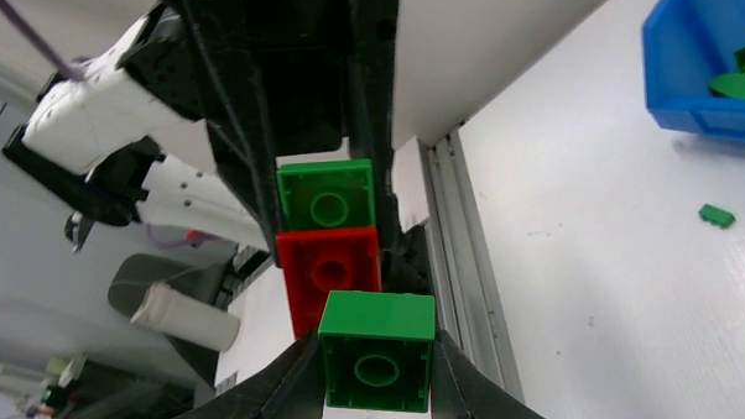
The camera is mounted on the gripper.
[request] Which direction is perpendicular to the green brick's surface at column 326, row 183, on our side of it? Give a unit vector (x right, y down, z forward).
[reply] [0.00, 0.23, -0.97]
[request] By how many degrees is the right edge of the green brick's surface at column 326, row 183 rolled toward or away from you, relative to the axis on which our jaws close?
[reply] Away by 3 deg.
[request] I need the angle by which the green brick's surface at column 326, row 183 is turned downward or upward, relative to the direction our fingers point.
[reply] Up by 29 deg.
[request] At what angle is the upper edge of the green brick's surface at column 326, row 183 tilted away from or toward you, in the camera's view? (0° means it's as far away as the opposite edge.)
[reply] Toward by 10 deg.
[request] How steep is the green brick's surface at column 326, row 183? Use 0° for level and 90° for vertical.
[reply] 70 deg.
